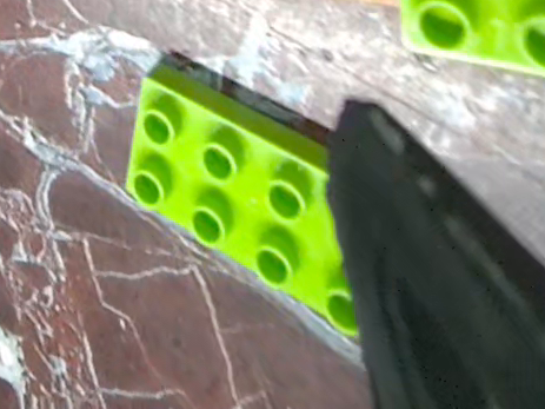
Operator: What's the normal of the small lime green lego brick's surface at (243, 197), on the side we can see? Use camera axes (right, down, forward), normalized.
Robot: [-0.34, 0.44, -0.83]
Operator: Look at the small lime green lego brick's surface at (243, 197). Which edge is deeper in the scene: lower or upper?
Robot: Lower
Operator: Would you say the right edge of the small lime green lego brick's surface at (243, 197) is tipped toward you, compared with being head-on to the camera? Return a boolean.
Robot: True
